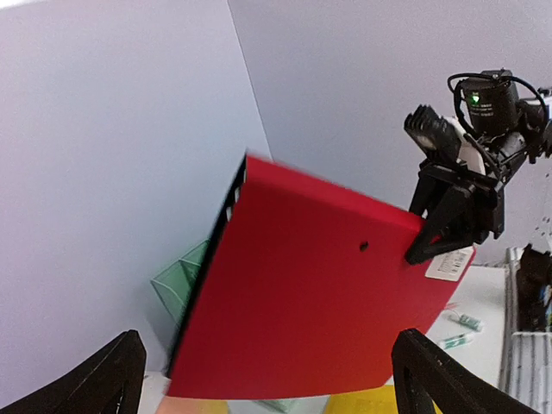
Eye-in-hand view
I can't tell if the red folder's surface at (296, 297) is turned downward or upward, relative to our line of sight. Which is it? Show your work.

Normal (right, down, forward): (0.31, 0.39, -0.87)
Result: Downward.

